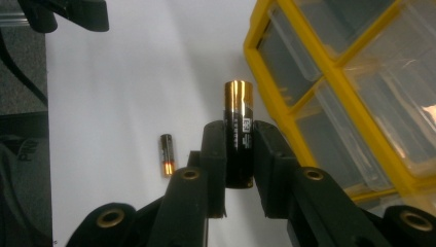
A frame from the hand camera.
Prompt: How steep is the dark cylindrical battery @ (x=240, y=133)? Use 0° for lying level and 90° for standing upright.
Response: 24°.

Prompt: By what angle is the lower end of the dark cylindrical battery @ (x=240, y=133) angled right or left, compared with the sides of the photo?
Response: 0°.

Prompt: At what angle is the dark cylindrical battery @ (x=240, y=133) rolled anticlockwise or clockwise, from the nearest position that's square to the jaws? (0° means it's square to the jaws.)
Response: Anticlockwise by 1°.

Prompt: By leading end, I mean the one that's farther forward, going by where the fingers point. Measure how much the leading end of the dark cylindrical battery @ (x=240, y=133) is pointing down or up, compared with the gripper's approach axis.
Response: Up by 70°.

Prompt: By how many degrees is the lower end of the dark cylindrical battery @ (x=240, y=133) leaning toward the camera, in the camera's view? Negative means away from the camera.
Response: 0

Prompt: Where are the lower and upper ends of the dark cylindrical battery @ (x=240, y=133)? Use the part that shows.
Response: (x=240, y=187) and (x=239, y=80)

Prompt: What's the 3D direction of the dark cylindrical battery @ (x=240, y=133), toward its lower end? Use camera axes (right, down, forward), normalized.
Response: (0.00, 1.00, -0.04)

